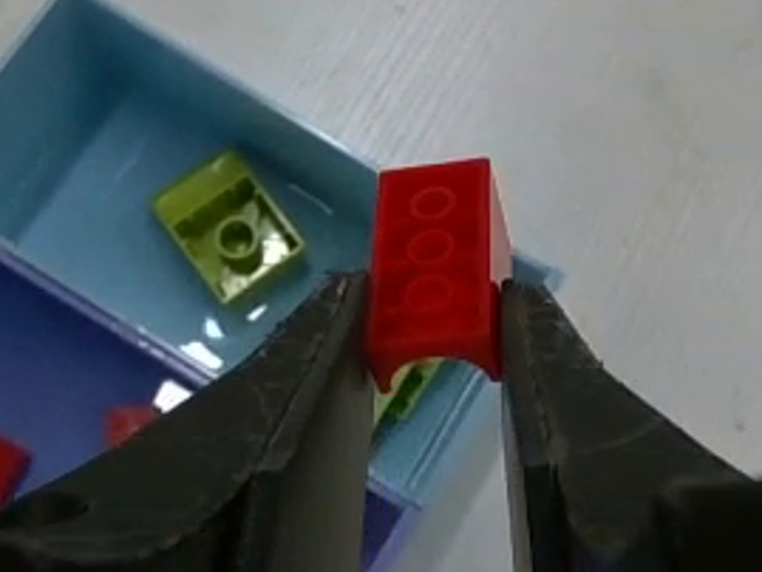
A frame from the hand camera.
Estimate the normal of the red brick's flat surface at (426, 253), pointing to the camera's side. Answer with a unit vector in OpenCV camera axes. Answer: x=-0.20, y=-0.62, z=-0.76
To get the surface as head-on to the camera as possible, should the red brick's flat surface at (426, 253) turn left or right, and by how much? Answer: turn it 13° right
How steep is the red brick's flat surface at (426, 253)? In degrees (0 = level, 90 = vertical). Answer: 31°
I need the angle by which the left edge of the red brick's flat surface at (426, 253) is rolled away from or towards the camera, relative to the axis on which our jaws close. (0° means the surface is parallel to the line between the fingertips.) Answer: 7° away from the camera
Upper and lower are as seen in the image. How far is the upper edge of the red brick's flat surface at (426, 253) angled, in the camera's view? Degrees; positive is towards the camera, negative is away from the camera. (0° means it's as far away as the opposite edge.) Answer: -40
